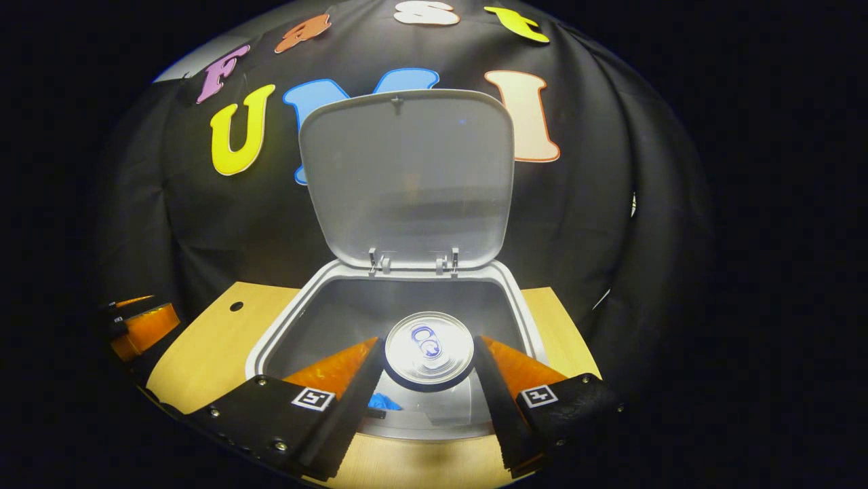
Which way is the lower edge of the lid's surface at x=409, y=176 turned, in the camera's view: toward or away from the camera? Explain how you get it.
Normal (right, down, forward): x=-0.05, y=0.58, z=-0.81
Result: away
